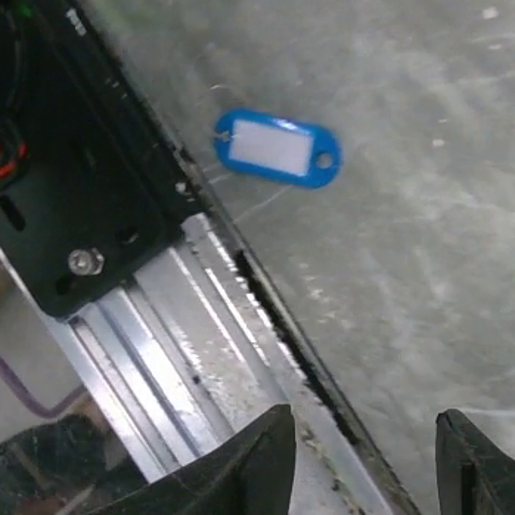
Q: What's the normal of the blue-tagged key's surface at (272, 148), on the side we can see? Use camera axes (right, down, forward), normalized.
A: [-0.37, 0.07, -0.93]
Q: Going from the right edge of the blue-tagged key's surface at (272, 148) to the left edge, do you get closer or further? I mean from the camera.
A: Further
